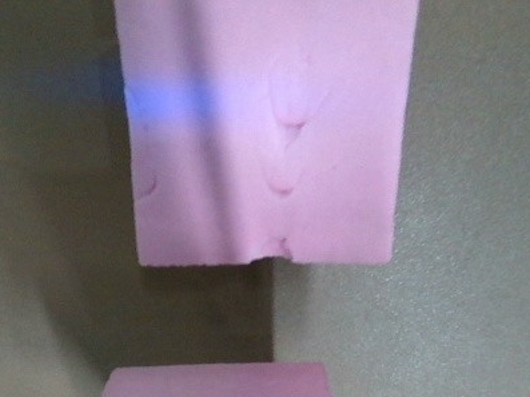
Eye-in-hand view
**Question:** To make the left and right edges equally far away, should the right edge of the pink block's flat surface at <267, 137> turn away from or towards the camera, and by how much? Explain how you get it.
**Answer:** Normal (right, down, forward): [0.00, 0.19, -0.98]
Result: 0°

